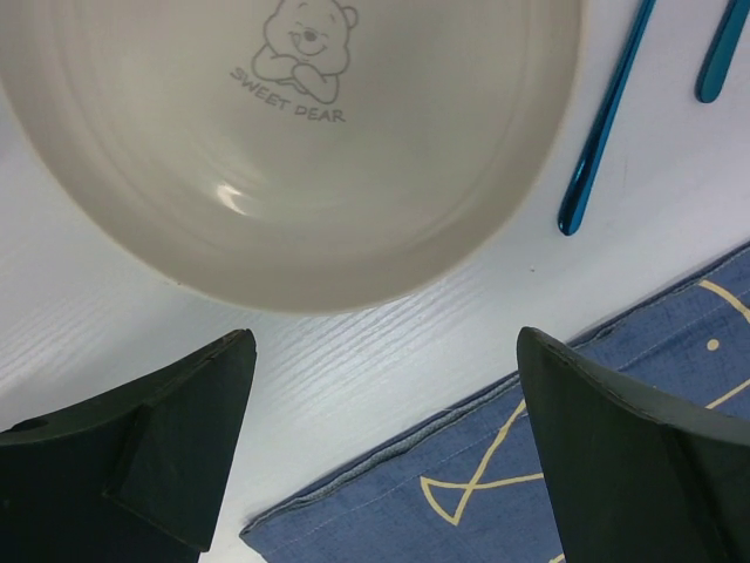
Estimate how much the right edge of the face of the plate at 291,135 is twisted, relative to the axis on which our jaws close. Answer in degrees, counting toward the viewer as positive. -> -6
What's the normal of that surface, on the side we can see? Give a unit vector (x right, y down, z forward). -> [0.08, 0.37, -0.93]
